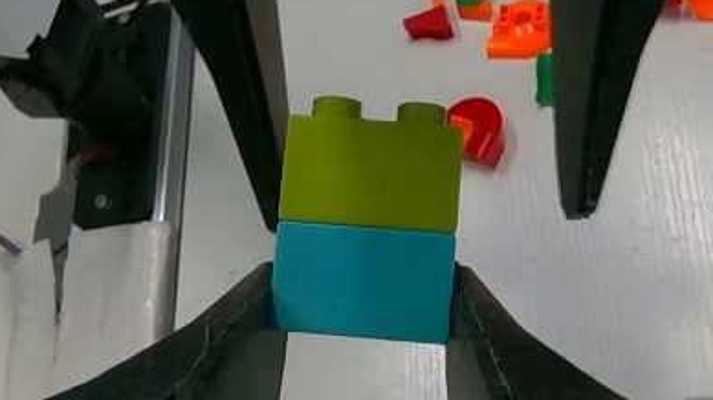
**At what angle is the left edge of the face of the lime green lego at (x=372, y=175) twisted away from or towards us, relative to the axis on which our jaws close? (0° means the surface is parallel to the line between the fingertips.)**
away by 2 degrees

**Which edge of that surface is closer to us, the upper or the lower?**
lower

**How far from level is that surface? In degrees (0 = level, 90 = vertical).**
23 degrees

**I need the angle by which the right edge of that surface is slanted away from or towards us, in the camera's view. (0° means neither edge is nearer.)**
towards by 4 degrees

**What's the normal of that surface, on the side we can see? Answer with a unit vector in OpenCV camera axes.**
[-0.09, -0.12, -0.99]

